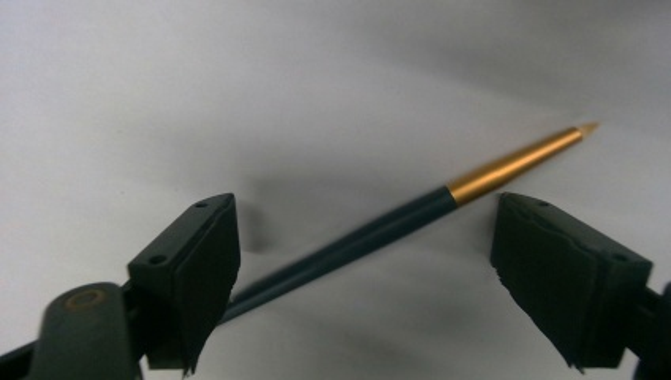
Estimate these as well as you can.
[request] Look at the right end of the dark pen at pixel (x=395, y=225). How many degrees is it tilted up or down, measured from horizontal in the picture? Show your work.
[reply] Ends: right (x=595, y=123); left (x=217, y=314)
Result: 27 degrees up
